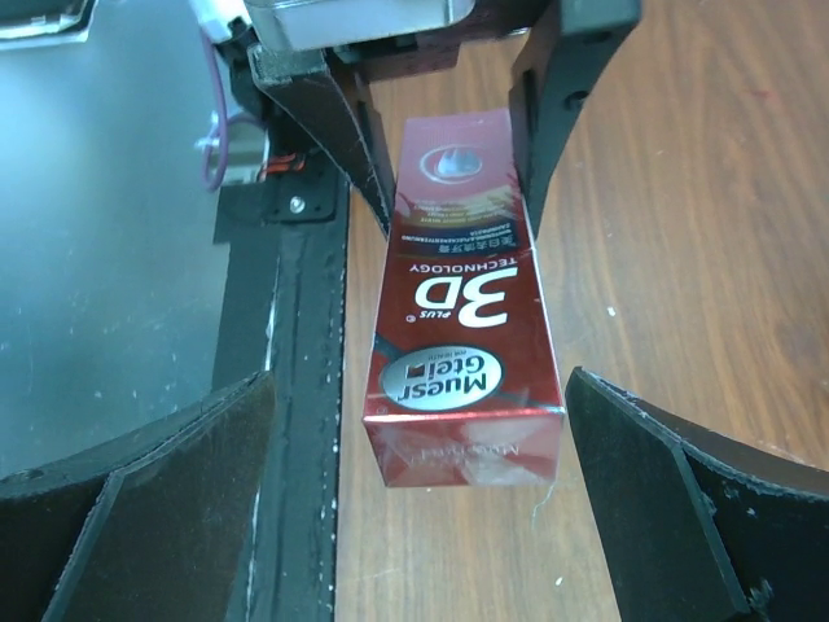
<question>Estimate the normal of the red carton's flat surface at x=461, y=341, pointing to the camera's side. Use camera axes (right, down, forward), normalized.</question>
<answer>x=-0.13, y=-0.73, z=-0.67</answer>
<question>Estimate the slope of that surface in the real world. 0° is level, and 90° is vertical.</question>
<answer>25°</answer>
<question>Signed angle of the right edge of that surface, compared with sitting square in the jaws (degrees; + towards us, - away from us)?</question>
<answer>7</answer>
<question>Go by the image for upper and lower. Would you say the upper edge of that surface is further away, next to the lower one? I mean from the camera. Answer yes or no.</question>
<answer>Yes</answer>
